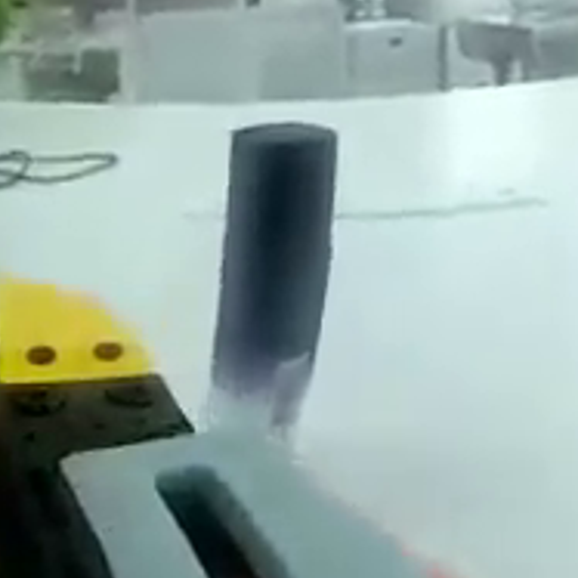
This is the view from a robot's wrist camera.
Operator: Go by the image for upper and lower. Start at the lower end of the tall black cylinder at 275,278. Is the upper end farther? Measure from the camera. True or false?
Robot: false
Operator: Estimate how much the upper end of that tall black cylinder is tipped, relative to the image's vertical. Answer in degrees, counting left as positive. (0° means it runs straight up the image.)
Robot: -6
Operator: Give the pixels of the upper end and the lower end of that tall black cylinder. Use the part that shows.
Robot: 283,124 and 252,430
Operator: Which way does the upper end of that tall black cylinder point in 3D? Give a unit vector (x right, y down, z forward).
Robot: (0.05, -0.92, -0.39)
